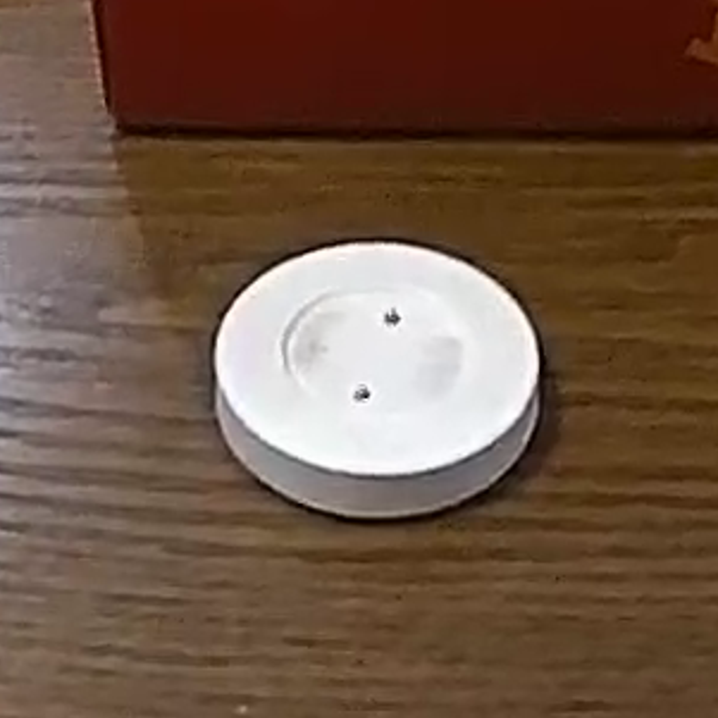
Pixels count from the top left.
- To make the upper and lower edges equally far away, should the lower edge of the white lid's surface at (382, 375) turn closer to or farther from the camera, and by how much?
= Turn it 42 degrees farther from the camera.
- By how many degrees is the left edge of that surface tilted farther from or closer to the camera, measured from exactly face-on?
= 2 degrees closer.
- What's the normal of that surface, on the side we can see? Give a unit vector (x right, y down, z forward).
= x=0.02, y=-0.68, z=-0.73
